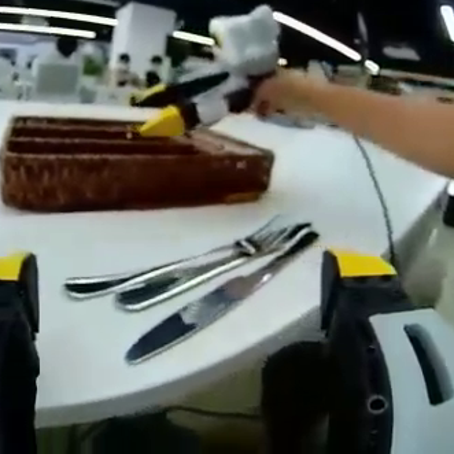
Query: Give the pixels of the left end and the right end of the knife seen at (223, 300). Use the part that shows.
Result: (122, 353) and (316, 232)
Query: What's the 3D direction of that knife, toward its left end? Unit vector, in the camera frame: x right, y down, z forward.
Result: (-0.62, 0.25, -0.75)
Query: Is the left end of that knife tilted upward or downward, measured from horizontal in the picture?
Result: downward
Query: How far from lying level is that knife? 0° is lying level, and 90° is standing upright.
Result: 0°
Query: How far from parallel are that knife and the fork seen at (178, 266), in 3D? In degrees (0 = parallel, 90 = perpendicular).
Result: 9°
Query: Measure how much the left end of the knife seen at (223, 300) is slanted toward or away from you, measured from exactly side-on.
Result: toward me by 49°
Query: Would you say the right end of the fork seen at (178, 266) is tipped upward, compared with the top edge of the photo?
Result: yes
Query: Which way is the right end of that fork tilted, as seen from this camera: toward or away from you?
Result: away from me
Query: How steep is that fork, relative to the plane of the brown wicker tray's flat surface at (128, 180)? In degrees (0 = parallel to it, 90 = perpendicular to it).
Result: 4°
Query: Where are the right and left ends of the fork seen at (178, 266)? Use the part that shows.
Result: (287, 229) and (65, 290)
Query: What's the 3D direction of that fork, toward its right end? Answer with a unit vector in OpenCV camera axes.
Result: (0.72, -0.19, 0.66)
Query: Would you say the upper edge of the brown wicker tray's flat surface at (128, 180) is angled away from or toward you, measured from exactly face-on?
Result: toward me
